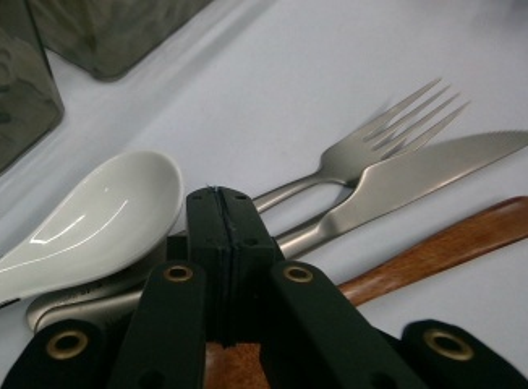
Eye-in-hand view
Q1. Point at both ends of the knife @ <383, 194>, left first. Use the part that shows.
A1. <281, 248> and <520, 123>

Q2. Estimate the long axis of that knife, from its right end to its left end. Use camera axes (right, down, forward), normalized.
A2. [-0.82, 0.40, -0.41]

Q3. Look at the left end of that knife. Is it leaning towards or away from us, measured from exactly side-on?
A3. towards

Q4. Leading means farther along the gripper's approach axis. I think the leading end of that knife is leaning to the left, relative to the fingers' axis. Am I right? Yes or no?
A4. no

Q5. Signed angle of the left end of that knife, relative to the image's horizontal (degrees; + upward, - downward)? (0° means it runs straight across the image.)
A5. -28

